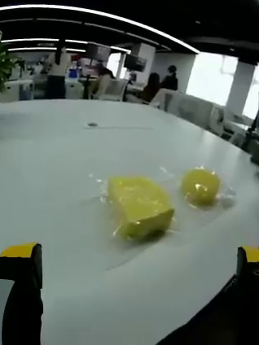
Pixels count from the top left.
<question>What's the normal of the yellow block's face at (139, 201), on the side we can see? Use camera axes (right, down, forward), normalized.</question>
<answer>(0.21, -0.83, -0.51)</answer>
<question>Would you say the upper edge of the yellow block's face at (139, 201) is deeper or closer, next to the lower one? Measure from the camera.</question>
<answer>Deeper.</answer>
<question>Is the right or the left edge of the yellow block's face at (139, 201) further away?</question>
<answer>The right edge.</answer>
